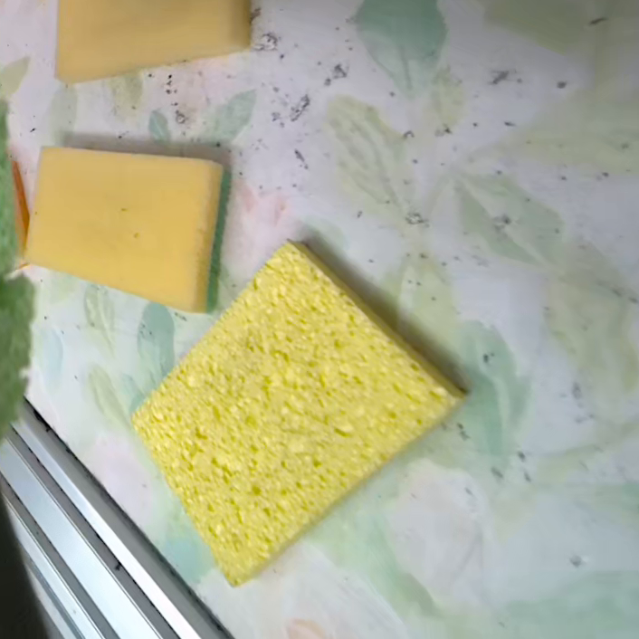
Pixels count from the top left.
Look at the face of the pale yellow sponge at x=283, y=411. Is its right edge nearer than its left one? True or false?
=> true
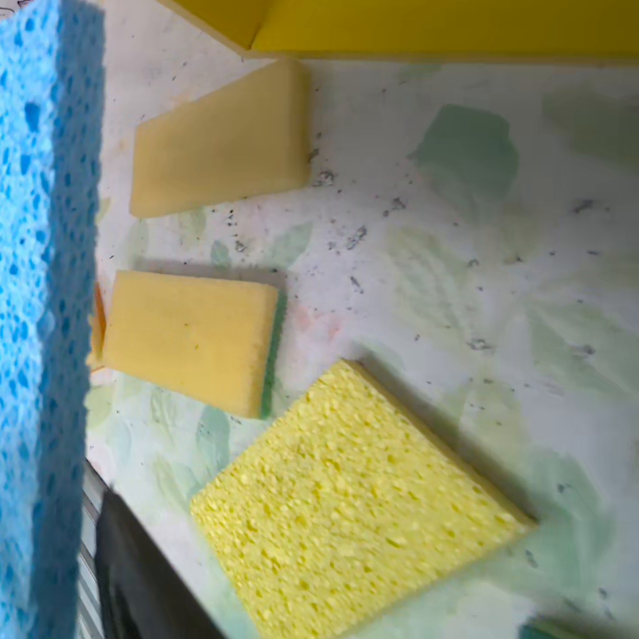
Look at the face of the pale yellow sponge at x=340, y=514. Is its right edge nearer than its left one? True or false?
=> true
